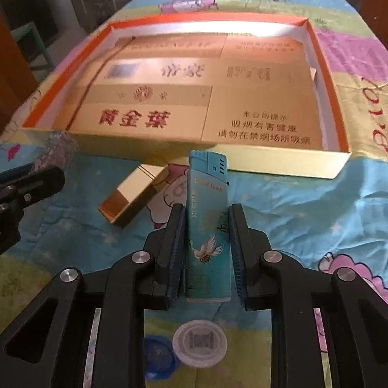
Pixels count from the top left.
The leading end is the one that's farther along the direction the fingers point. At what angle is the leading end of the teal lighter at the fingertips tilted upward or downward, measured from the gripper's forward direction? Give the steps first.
Ends: upper (206, 150); lower (208, 301)
Axis, lower to upper (right, down, forward): x=0.02, y=-0.91, z=0.42
Fingers: x=0.06, y=-0.43, z=0.90
Result: Upward by 40°

